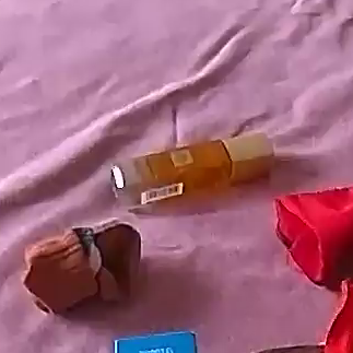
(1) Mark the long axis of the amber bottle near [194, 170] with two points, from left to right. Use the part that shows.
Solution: [114, 190] and [275, 153]
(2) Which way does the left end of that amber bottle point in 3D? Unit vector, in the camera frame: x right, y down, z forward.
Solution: x=-0.95, y=0.21, z=-0.23
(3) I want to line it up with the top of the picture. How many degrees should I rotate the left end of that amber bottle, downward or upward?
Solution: turn it upward by 13°
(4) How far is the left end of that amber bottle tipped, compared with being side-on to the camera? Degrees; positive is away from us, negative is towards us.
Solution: -15
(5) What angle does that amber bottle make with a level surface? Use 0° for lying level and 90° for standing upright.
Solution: 1°
